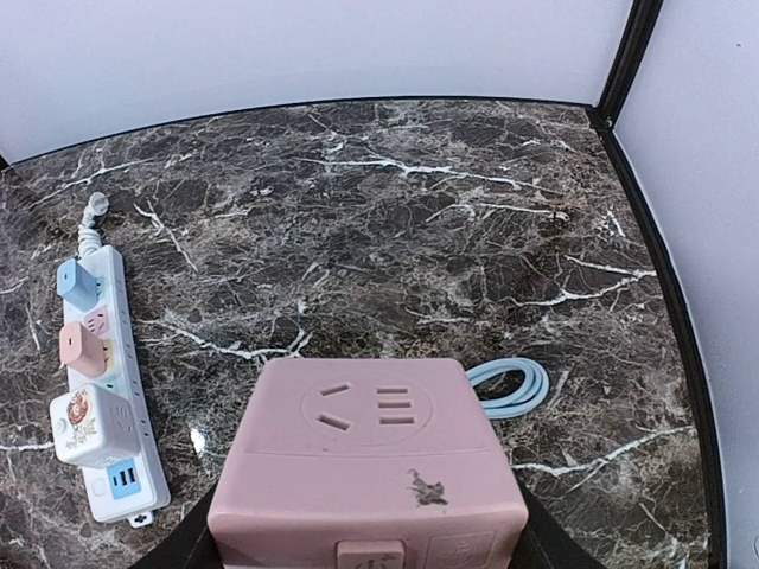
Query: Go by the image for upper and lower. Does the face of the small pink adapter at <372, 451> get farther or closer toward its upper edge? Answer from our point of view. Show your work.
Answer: Normal (right, down, forward): [0.03, -0.94, -0.33]
Result: farther
